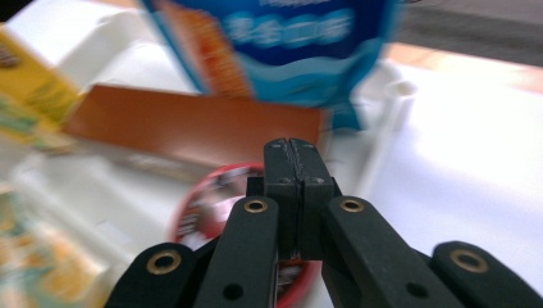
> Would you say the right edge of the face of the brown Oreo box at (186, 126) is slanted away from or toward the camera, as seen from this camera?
toward
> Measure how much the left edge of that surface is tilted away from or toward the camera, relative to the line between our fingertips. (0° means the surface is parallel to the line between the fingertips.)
away by 13 degrees
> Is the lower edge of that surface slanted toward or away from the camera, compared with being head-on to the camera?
toward
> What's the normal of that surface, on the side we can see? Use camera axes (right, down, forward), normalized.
[-0.22, -0.46, -0.86]
